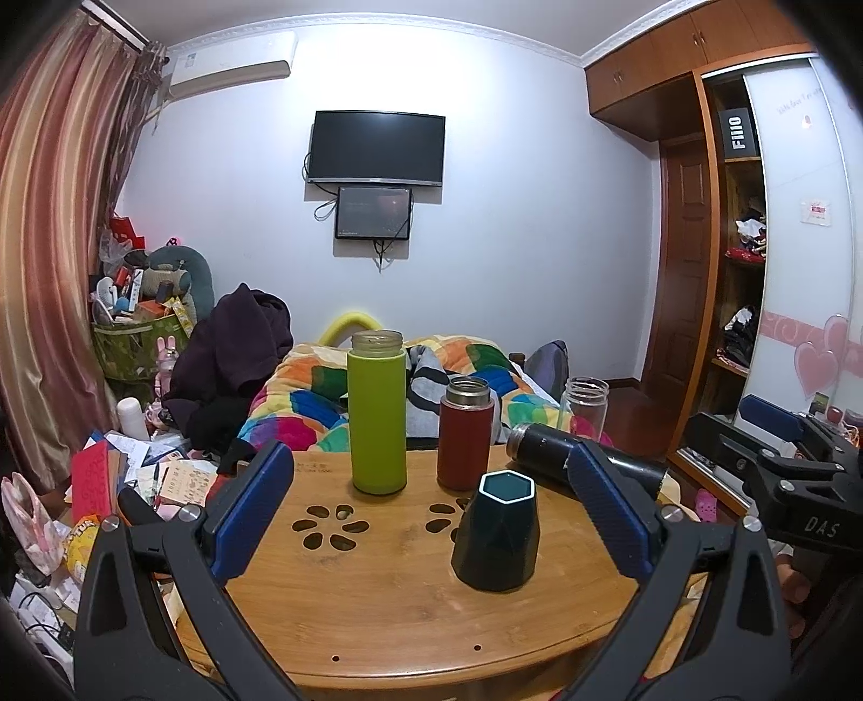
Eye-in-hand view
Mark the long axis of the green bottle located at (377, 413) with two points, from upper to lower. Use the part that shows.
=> (374, 330) and (382, 494)
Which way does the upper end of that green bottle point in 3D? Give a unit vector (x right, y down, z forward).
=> x=0.01, y=-0.98, z=-0.21
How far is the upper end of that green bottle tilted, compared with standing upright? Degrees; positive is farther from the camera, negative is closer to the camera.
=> 1
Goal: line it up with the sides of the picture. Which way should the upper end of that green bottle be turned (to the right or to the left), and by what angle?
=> Turn it 3 degrees right
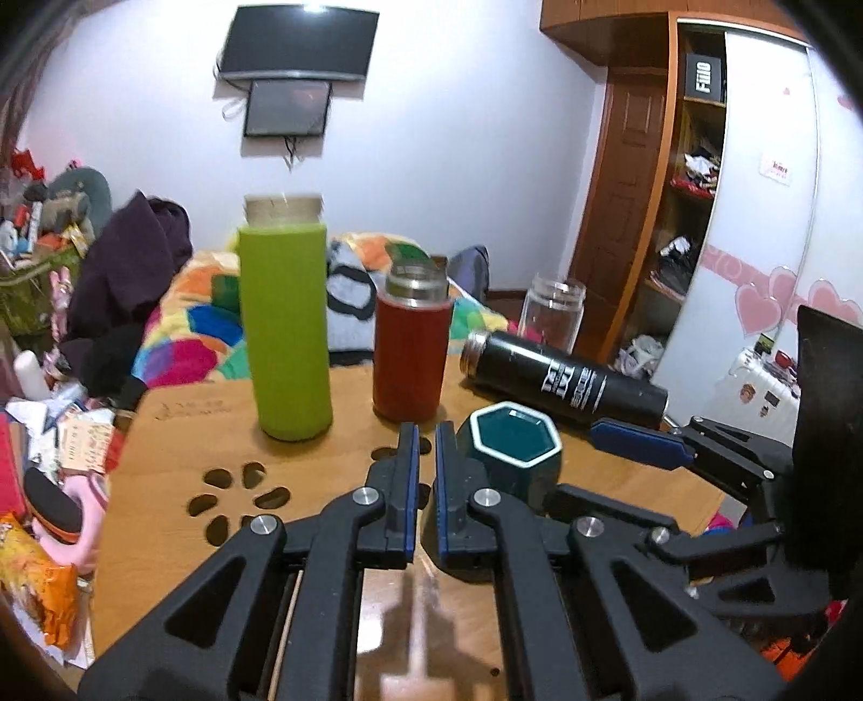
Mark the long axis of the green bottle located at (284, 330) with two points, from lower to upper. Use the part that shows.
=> (297, 440) and (282, 220)
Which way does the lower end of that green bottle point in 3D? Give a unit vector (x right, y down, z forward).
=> x=-0.12, y=0.89, z=0.45
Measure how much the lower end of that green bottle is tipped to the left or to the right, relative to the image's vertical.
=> 4 degrees right
